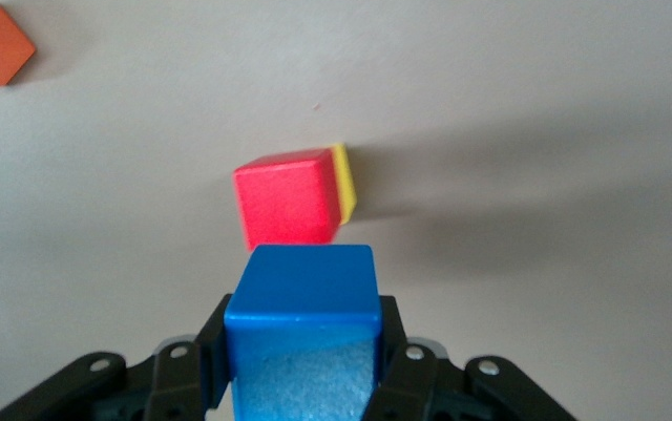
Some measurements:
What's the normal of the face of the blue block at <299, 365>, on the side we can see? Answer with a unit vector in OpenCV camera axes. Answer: (-0.02, 0.30, -0.95)
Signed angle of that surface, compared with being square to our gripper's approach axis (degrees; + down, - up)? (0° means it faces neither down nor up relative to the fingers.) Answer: 6
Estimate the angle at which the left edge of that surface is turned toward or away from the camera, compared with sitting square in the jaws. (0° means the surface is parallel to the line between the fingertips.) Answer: 2° away from the camera.
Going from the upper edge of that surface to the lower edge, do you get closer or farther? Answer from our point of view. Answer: Farther.
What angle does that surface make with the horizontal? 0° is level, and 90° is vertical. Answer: 8°.
